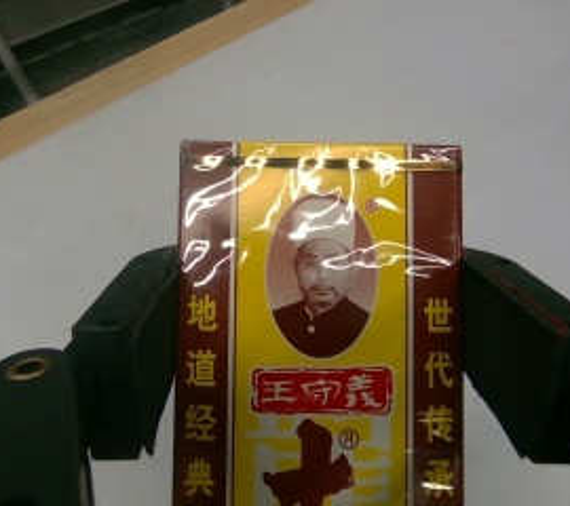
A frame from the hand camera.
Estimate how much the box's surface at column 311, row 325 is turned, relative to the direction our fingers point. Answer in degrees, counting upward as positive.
25
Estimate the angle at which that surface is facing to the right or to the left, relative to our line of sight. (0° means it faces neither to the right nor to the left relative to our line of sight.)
to the right by 4°
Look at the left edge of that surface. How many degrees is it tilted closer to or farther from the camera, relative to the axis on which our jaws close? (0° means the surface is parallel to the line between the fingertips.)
0°
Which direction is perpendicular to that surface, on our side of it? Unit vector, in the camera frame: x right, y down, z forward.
[0.02, -0.11, -0.99]
